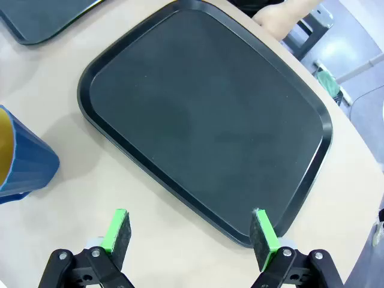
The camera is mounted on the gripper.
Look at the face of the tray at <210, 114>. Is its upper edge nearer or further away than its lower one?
further away
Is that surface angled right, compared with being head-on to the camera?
yes
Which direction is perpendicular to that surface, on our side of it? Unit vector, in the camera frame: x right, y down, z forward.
x=0.21, y=-0.18, z=-0.96
